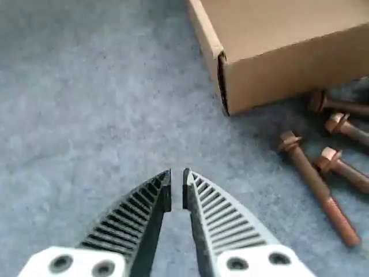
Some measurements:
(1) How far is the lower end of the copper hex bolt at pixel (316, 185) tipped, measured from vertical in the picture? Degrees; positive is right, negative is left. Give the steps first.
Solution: Ends: lower (355, 245); upper (283, 133)
Result: 33
